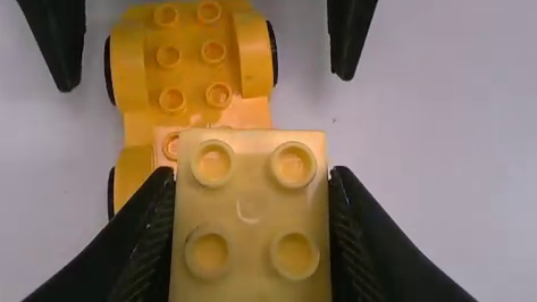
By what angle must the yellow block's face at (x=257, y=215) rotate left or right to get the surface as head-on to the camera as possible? turn it left by 2 degrees
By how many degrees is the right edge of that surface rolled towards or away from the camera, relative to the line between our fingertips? away from the camera by 1 degree
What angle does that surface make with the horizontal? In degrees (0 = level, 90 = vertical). 4 degrees
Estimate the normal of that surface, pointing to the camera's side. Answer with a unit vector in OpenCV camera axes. x=0.07, y=-0.13, z=-0.99
